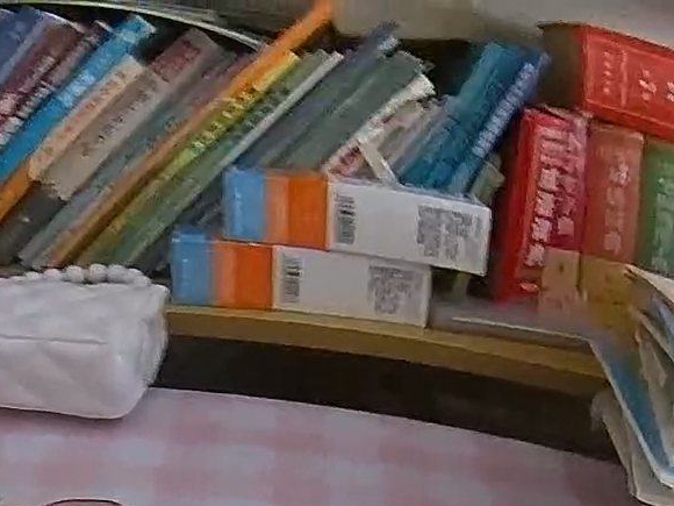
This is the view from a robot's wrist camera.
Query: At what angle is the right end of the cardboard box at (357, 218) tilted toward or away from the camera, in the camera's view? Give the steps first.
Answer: Ends: right (490, 243); left (223, 202)
Axis, left to right (right, down, forward): x=0.99, y=0.11, z=0.05
Result: 4° away
